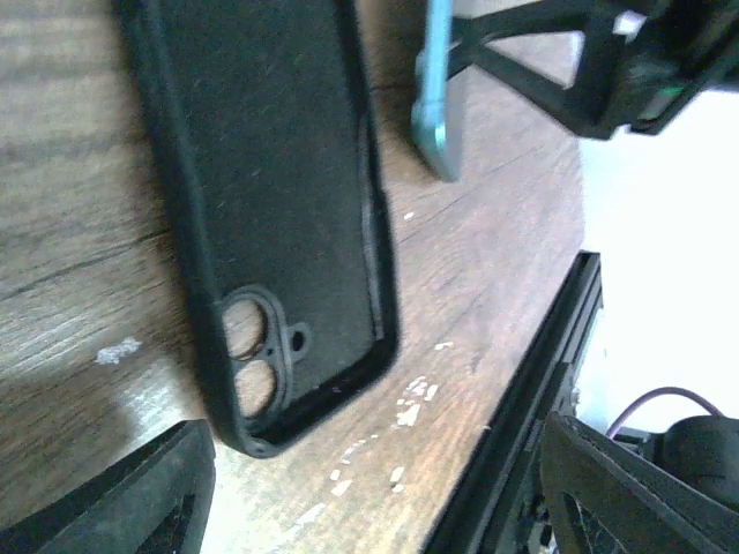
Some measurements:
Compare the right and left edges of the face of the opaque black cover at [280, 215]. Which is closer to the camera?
left
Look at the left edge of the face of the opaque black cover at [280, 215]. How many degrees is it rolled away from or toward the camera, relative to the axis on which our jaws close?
55° toward
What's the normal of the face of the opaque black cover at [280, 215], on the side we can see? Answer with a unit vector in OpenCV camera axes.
x=0.81, y=0.02, z=-0.58
